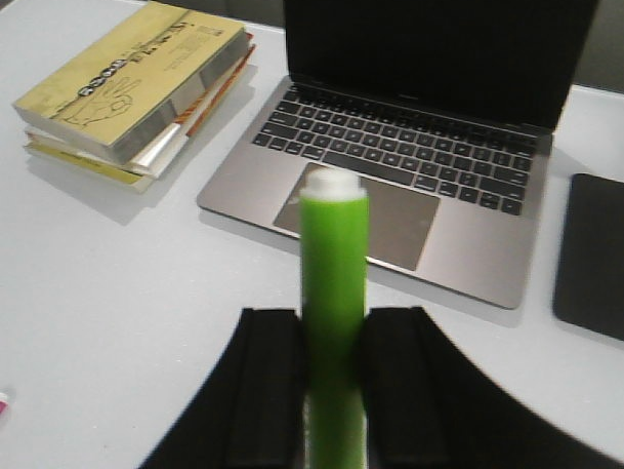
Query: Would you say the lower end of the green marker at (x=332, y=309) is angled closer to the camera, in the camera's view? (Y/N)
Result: N
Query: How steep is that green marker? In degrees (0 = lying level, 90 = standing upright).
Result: 55°
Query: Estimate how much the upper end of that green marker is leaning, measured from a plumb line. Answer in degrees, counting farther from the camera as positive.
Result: 35
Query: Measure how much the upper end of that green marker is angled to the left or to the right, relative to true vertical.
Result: Right by 6°
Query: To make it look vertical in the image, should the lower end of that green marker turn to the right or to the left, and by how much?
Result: 0°
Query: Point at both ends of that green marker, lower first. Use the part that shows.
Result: (x=333, y=468) and (x=332, y=168)
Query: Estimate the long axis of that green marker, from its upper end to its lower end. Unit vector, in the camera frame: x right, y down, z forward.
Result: [0.01, 0.94, 0.34]
